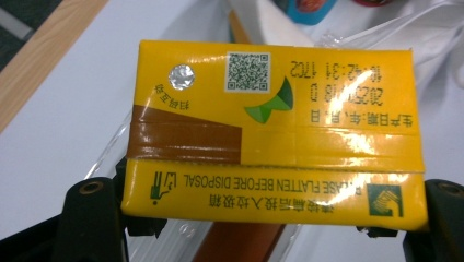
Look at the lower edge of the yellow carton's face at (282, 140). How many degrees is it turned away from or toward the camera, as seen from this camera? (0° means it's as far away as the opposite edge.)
7 degrees toward
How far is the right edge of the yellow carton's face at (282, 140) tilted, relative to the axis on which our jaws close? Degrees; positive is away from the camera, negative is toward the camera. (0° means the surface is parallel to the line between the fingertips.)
-2
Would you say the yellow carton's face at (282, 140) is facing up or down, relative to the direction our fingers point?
up
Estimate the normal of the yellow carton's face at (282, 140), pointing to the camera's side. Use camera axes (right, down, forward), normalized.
x=-0.03, y=-0.16, z=-0.99
